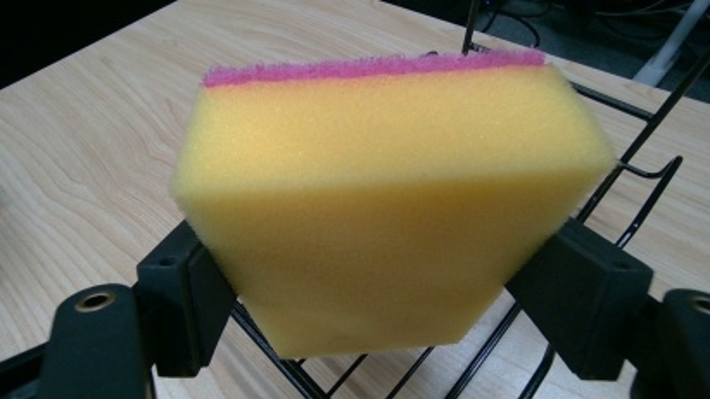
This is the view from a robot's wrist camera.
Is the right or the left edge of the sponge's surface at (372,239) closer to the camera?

left

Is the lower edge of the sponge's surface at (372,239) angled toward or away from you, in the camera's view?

away

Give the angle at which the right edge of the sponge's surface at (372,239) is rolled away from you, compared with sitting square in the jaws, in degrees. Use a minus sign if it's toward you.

3

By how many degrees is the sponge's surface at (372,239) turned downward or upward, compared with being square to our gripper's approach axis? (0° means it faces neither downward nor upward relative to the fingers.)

down by 38 degrees

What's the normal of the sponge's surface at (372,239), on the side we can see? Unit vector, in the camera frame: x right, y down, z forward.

(0.08, 0.81, -0.58)

